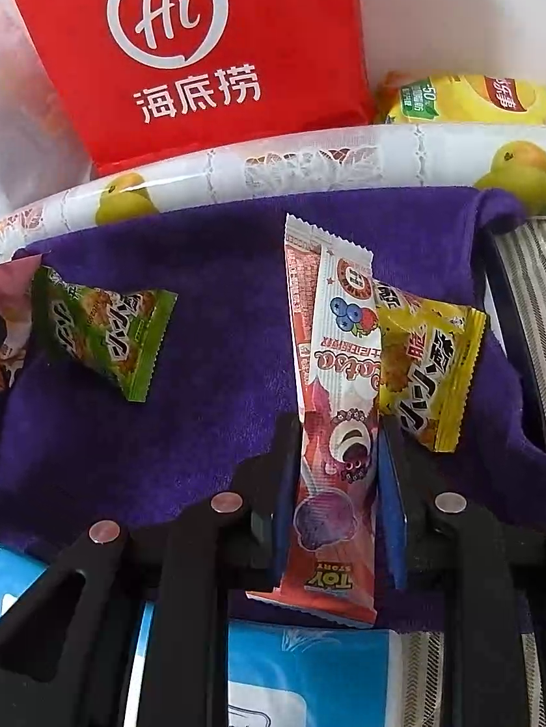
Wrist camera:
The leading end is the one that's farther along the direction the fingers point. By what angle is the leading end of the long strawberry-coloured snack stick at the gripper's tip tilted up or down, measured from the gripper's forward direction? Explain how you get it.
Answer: Ends: upper [332, 214]; lower [334, 627]
Axis, lower to upper (right, down, forward): [0.04, -0.97, 0.23]
Fingers: [0.15, -0.35, 0.93]
Result: up by 56 deg
